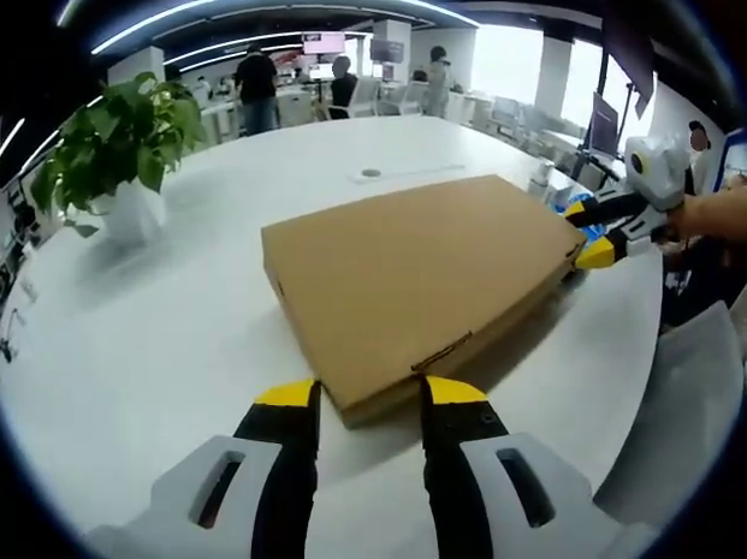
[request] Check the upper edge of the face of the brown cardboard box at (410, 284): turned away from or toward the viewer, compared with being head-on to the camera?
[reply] away
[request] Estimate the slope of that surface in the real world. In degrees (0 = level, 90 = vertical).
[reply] 2°
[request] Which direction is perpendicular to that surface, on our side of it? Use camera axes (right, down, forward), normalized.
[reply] (0.04, -0.67, -0.75)
